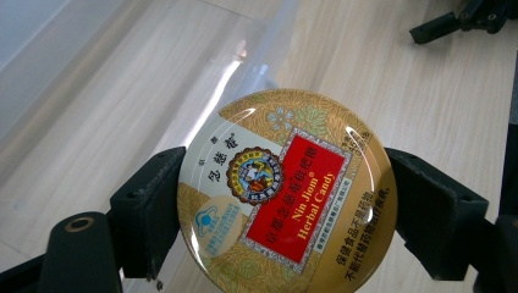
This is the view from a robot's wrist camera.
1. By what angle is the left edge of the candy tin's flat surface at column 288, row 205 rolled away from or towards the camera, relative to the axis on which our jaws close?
0°
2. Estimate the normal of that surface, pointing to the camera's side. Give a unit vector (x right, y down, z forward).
(0.00, -0.15, -0.99)
